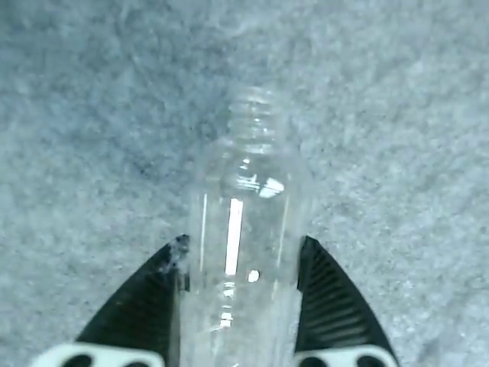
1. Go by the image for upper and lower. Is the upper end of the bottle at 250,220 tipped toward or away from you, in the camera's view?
Toward
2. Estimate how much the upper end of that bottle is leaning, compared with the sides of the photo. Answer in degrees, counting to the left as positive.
0
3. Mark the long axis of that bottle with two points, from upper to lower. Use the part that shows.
249,87 and 251,366
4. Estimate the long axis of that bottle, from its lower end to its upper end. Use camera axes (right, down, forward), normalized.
(-0.01, -0.96, -0.29)
